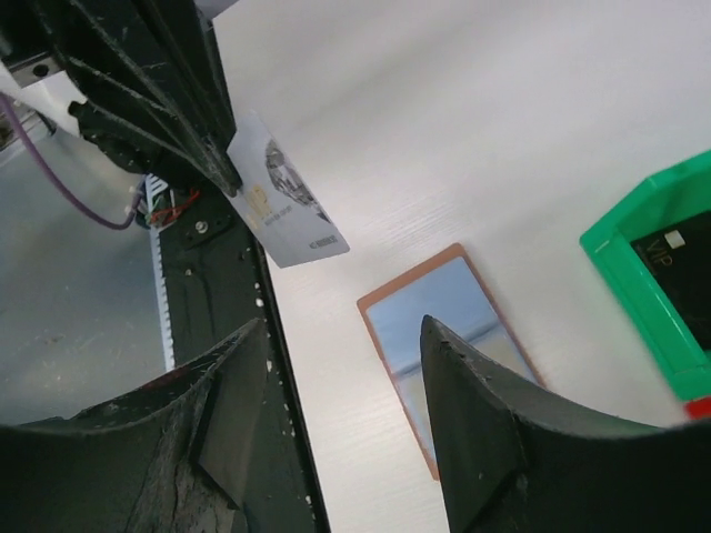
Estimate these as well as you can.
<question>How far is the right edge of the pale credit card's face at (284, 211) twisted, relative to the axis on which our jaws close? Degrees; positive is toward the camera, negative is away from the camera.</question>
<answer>45</answer>
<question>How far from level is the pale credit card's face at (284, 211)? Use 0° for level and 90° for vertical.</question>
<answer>59 degrees.</answer>
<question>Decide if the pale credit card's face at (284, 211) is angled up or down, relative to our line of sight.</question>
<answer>Down.</answer>
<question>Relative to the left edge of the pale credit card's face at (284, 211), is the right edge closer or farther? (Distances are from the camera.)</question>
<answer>Closer.</answer>
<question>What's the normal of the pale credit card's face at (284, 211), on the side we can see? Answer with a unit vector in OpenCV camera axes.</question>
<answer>x=-0.70, y=0.53, z=-0.48</answer>
